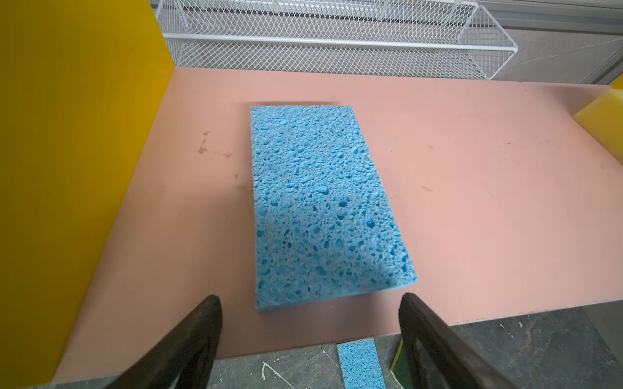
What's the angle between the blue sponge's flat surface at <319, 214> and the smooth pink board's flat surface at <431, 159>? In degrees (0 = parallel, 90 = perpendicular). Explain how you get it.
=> Normal (right, down, forward): [0.11, -0.51, -0.85]
Other normal: [0.11, -0.52, -0.85]
Result: 0°
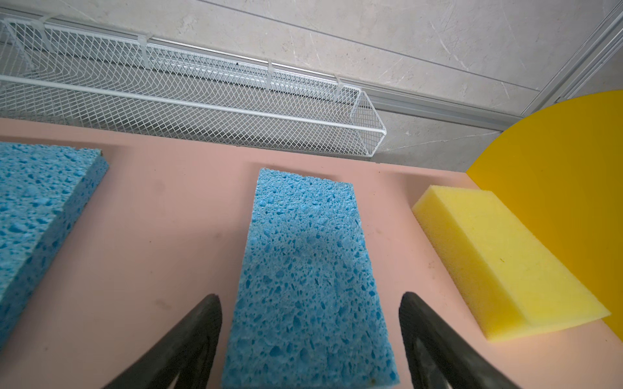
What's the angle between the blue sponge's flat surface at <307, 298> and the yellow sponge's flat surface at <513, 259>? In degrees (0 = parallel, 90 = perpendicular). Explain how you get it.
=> Normal (right, down, forward): [0.24, -0.70, -0.67]
Other normal: [0.23, -0.68, -0.70]
Result: 2°
